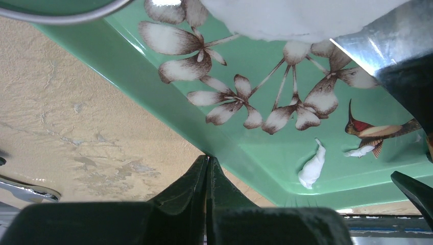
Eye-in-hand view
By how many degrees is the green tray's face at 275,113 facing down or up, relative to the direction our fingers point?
Down by 5 deg.

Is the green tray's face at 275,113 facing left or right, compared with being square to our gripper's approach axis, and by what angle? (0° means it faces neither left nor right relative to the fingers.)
Left by 2 deg.

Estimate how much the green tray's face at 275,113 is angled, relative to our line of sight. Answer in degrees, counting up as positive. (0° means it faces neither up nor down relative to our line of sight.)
-51

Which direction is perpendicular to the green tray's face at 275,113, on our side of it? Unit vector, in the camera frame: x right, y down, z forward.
x=-0.04, y=0.79, z=-0.61

